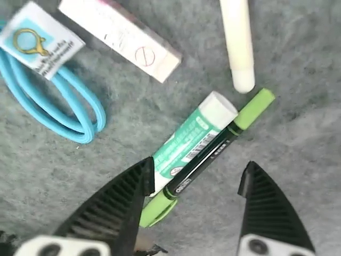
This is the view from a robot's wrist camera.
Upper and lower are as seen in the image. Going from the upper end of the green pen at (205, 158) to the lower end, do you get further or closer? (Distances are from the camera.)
further
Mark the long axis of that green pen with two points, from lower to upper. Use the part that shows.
(140, 225) and (270, 91)
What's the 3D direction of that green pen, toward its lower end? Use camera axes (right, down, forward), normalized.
[-0.56, 0.70, 0.45]
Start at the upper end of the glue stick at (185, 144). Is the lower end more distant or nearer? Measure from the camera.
more distant
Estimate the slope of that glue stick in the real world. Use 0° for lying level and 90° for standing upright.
3 degrees
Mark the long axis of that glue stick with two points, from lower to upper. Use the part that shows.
(145, 191) and (225, 98)
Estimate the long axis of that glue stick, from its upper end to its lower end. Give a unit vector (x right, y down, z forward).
[-0.57, 0.72, 0.40]
